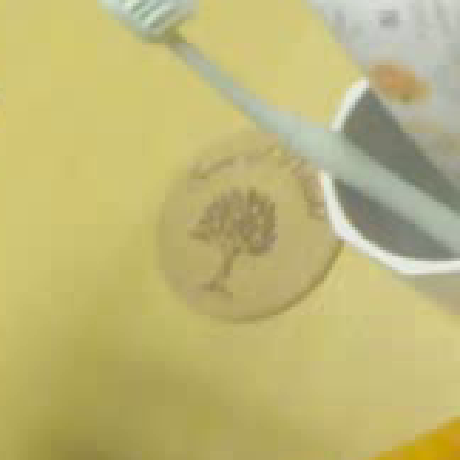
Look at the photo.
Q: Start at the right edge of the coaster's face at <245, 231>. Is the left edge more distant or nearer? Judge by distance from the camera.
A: More distant.
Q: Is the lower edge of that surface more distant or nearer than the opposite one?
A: Nearer.
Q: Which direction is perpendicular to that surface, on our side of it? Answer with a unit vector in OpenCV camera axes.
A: (-0.57, -0.38, -0.73)
